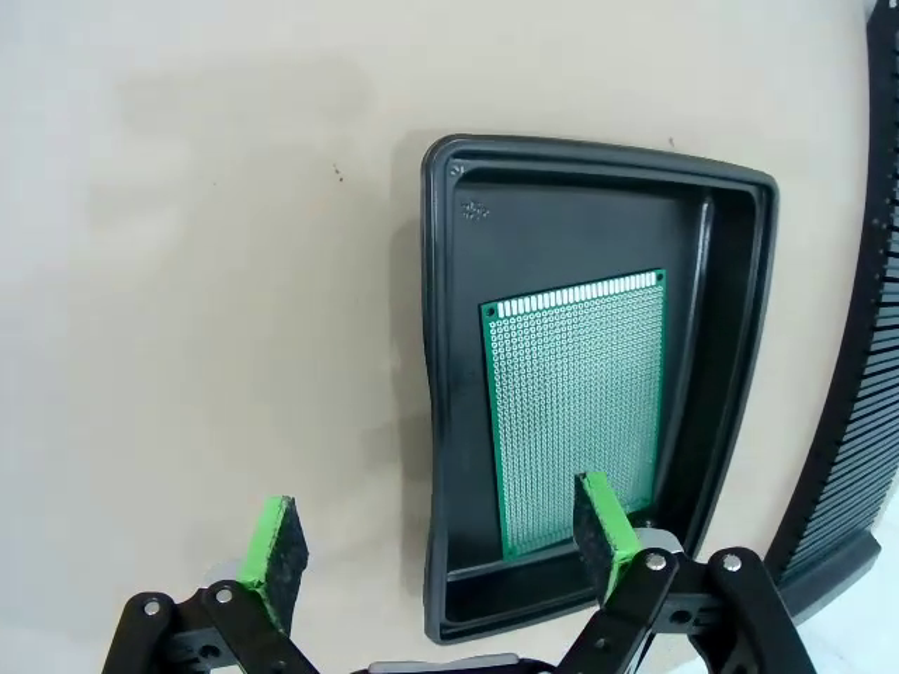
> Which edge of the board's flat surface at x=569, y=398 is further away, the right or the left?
right
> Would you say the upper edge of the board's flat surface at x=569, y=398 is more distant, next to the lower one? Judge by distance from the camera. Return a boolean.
false
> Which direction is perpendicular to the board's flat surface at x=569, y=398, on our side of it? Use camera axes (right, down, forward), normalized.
x=0.29, y=0.30, z=-0.91
